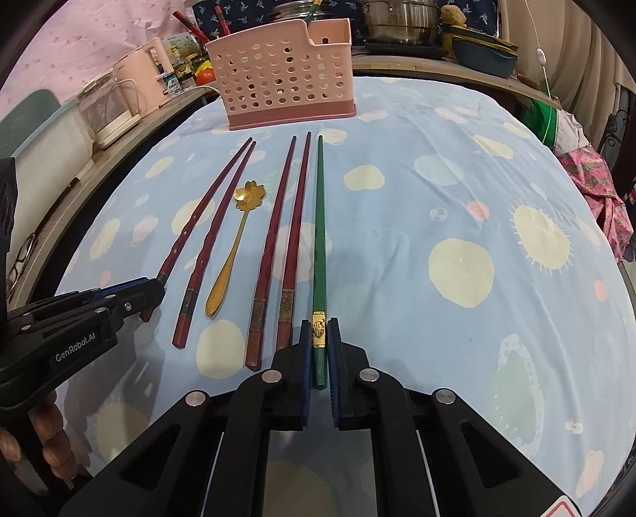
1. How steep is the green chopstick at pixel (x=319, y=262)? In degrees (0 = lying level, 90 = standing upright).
2 deg
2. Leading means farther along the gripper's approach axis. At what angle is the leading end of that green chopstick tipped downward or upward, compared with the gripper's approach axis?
40 deg up
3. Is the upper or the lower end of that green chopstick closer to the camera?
lower
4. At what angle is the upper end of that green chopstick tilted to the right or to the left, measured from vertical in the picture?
0 deg
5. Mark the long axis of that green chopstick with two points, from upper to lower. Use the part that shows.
(x=320, y=135) and (x=319, y=389)
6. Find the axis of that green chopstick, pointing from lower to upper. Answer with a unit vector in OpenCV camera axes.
x=0.01, y=-0.79, z=0.61
